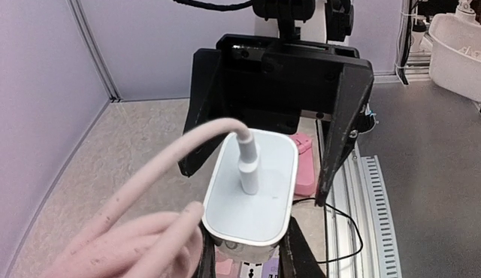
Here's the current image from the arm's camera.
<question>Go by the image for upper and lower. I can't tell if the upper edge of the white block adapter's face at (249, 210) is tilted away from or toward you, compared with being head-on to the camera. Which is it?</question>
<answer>Away from me.</answer>
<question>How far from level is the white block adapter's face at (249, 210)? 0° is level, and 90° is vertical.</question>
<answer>11 deg.</answer>
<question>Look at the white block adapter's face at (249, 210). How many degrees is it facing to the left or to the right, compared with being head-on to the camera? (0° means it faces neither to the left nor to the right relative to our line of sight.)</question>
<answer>3 deg to the left.</answer>
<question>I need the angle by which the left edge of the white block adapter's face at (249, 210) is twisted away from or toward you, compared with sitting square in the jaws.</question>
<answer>3 deg away from me.</answer>
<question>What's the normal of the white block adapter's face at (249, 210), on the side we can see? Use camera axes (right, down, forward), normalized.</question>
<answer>x=-0.08, y=-0.57, z=-0.82</answer>
